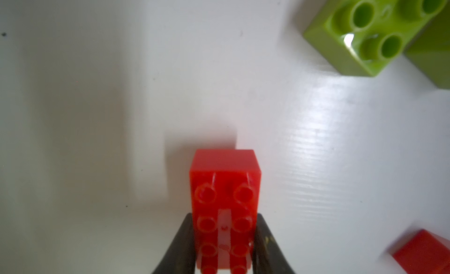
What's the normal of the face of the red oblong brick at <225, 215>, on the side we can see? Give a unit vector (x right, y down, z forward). x=-0.01, y=0.32, z=-0.95
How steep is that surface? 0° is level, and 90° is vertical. 4 degrees.
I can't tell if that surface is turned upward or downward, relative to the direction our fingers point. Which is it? Up.
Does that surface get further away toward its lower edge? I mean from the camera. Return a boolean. True
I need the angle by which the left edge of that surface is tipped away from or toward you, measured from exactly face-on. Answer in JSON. {"direction": "away", "degrees": 1}
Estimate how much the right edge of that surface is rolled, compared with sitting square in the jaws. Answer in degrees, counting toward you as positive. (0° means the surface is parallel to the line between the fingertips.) 1
